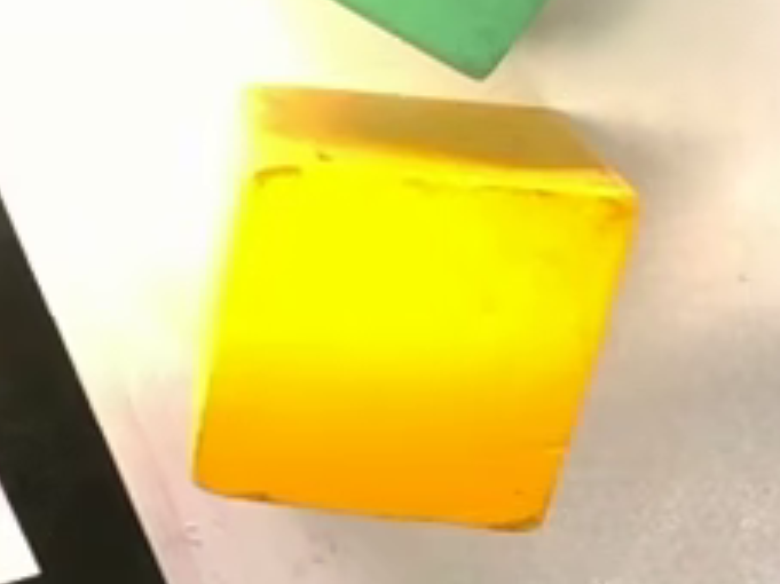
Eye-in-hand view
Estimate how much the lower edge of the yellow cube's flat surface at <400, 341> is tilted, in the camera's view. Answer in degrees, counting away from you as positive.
22
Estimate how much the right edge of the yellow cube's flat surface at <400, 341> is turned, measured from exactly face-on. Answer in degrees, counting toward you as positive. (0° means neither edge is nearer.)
-7
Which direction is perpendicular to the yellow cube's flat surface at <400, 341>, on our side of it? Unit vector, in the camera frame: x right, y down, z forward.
(0.11, 0.34, -0.93)
